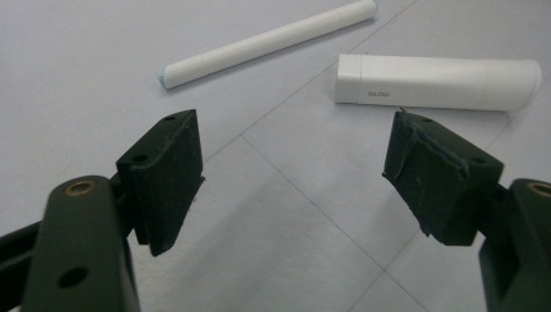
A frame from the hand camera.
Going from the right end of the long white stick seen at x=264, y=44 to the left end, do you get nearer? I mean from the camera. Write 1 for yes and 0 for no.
1
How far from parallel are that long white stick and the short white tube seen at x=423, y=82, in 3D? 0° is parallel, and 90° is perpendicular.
31°.
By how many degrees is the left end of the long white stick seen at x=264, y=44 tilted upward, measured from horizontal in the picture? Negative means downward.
-18
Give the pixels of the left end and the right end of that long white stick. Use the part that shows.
x=159, y=79 and x=377, y=8
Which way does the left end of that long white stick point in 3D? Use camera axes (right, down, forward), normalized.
[-0.93, 0.35, -0.11]
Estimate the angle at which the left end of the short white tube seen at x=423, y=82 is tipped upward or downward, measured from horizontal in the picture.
2° up.
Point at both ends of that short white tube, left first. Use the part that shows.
x=335, y=78 and x=539, y=86
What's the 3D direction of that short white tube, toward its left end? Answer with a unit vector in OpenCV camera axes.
[-0.98, -0.09, 0.19]
